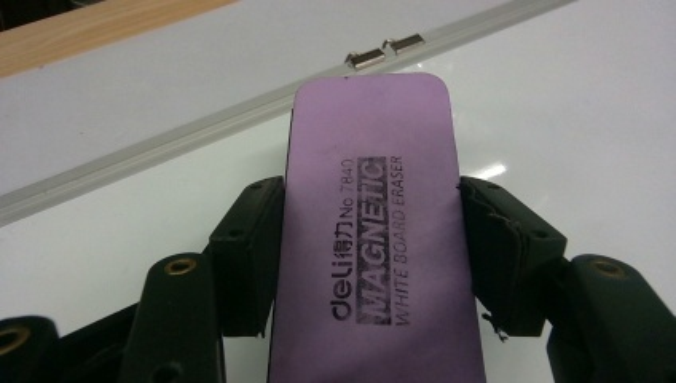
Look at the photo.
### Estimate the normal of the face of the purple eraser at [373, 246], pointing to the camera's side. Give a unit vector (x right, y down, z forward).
[-0.05, -0.41, -0.91]

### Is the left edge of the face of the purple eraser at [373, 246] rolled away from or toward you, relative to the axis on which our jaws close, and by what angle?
3° away.

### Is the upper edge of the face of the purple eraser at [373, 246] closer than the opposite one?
No.

